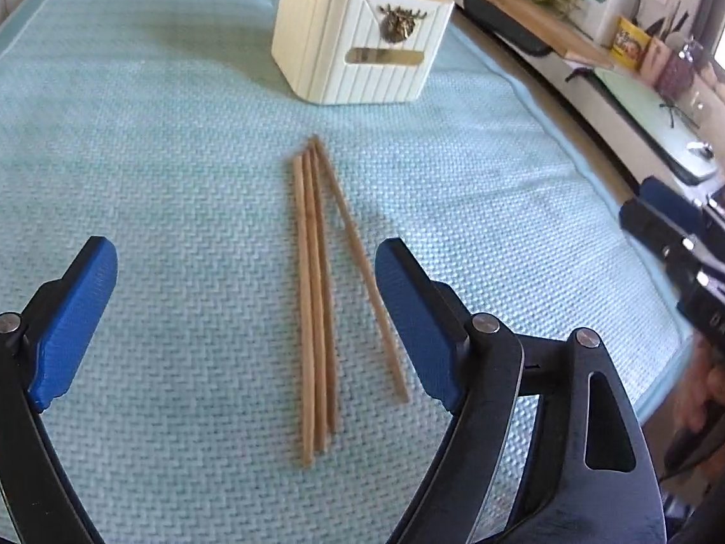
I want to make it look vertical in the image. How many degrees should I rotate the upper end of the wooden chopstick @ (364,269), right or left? Turn it 19° right
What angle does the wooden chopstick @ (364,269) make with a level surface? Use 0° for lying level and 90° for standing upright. 0°
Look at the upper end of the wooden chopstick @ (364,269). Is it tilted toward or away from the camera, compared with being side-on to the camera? Away
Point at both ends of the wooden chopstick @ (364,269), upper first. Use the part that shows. (315,135) and (406,402)
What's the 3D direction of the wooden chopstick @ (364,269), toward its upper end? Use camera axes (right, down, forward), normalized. (-0.30, -0.85, 0.43)
